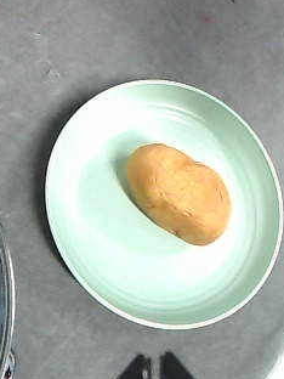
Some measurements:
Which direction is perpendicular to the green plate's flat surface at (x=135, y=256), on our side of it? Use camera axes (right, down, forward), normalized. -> [0.32, -0.25, -0.91]
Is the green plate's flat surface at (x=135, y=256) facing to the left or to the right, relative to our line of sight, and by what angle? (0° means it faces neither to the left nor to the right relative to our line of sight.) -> right by 18 deg
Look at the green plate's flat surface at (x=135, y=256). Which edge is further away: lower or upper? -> upper
